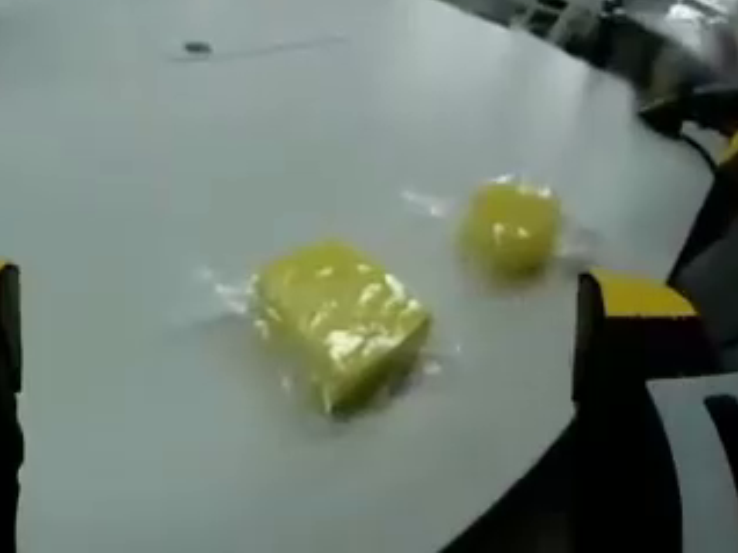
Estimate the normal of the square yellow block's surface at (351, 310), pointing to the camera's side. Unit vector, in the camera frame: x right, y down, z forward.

x=0.23, y=-0.64, z=-0.73

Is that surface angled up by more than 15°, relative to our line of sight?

yep

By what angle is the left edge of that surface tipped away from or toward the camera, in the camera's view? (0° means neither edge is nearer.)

toward by 16°

